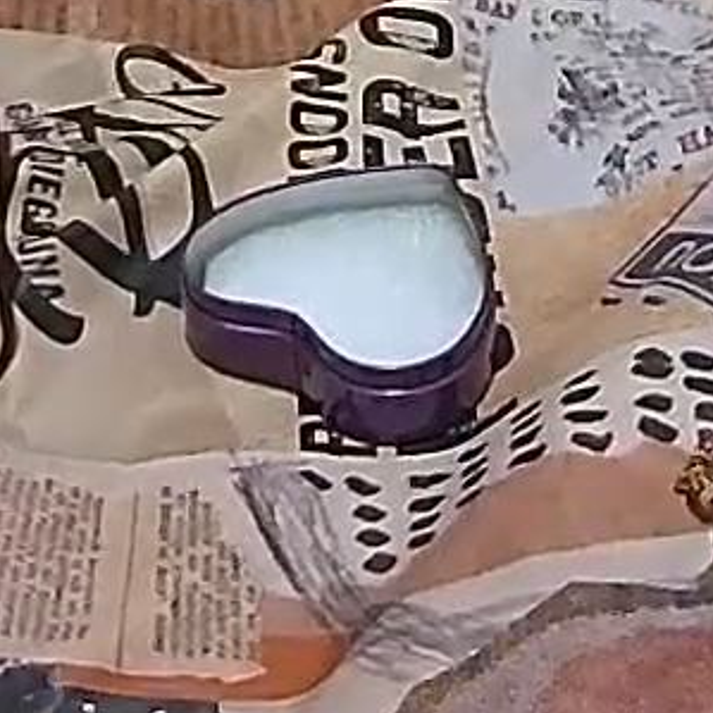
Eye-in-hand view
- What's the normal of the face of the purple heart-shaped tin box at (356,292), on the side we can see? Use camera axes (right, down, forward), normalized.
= (-0.06, -0.70, -0.71)
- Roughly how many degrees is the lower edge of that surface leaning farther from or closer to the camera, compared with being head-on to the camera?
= 47° closer
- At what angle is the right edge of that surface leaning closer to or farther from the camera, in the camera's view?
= 5° closer
